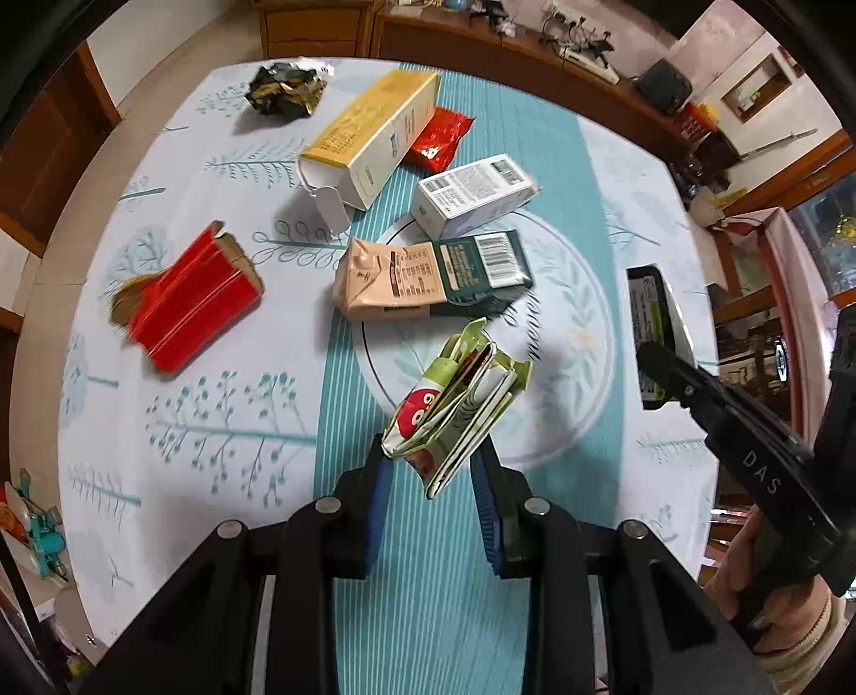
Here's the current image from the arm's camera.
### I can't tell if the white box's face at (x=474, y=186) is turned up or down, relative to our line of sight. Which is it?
up

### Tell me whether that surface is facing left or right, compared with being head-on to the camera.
right

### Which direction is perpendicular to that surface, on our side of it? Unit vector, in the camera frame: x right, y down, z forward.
[0.21, -0.19, -0.96]

